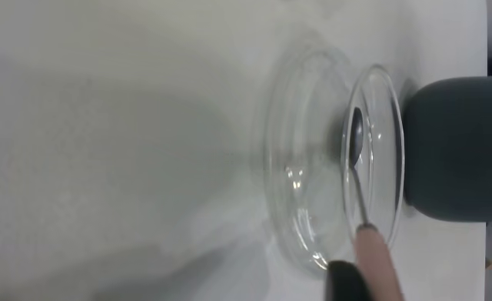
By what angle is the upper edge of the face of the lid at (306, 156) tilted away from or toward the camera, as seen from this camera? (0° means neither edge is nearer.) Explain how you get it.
Normal (right, down, forward): (0.84, -0.04, -0.54)
Result: 3 degrees away
